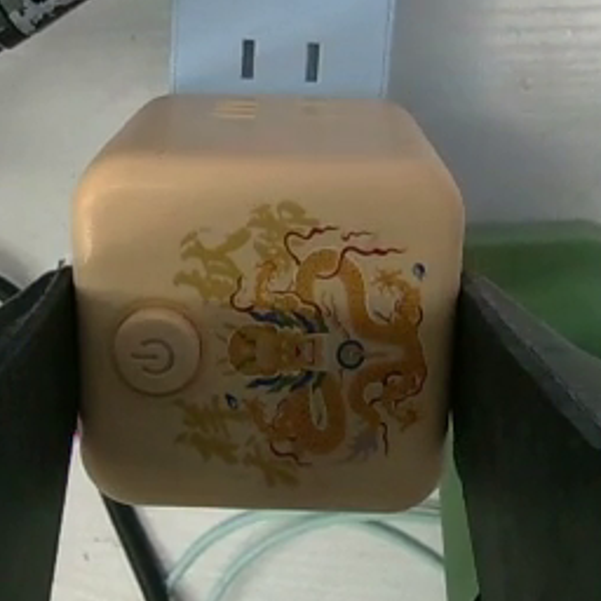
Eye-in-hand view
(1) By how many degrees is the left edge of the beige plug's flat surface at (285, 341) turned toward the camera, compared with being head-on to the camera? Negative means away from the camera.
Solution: -2
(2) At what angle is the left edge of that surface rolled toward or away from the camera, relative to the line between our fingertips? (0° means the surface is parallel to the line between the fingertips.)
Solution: 3 degrees away from the camera
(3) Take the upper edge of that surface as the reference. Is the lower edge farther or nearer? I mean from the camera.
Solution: farther
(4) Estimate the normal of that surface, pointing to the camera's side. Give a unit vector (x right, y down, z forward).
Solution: [-0.02, 0.36, -0.93]
